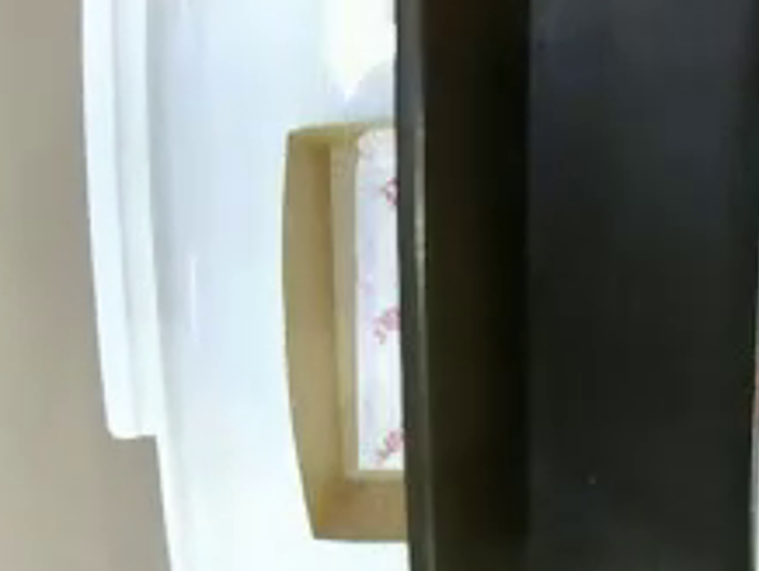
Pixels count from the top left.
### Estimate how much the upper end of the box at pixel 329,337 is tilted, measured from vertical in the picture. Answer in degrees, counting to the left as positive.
5

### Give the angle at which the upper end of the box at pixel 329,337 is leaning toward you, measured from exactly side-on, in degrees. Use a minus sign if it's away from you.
18

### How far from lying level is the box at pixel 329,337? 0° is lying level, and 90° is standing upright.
0 degrees.

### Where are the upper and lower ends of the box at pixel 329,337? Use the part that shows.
315,129 and 348,544

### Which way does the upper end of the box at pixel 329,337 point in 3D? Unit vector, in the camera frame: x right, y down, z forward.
[-0.06, -0.96, -0.26]

